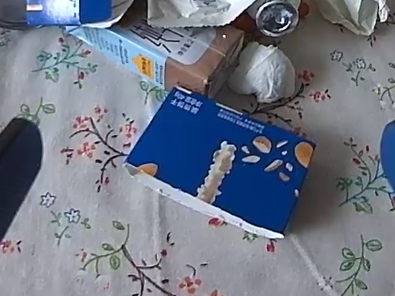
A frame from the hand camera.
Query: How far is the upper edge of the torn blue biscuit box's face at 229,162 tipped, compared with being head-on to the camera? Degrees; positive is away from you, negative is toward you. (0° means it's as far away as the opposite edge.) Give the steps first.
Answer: Normal (right, down, forward): (0.04, -0.42, -0.91)
Result: 23
